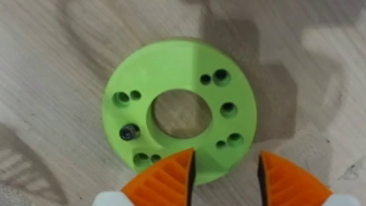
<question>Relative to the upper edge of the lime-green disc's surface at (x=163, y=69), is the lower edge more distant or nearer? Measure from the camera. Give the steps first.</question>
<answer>Normal (right, down, forward): x=-0.07, y=0.34, z=-0.94
Result: more distant</answer>
